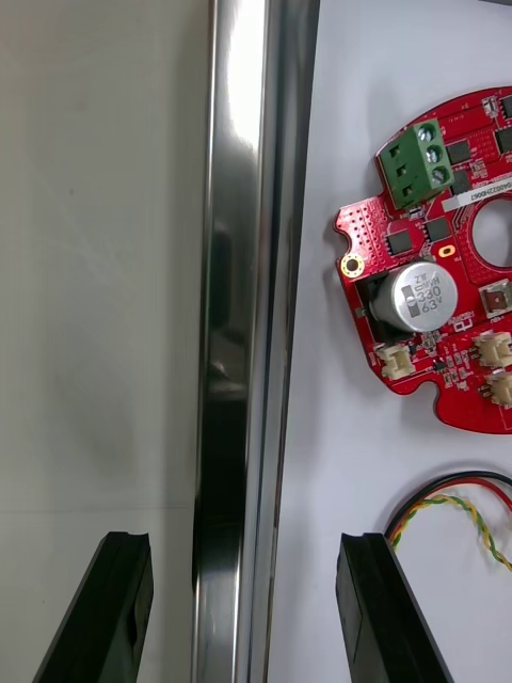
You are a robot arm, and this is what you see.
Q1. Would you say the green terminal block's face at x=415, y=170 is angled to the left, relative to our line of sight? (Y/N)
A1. Y

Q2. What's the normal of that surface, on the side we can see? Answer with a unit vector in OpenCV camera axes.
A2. x=-0.90, y=0.32, z=-0.31

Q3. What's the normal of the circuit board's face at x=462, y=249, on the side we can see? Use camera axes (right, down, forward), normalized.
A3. x=0.07, y=0.04, z=-1.00

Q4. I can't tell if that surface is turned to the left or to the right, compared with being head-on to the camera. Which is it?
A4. right

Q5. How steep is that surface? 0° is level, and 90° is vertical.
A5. 9 degrees

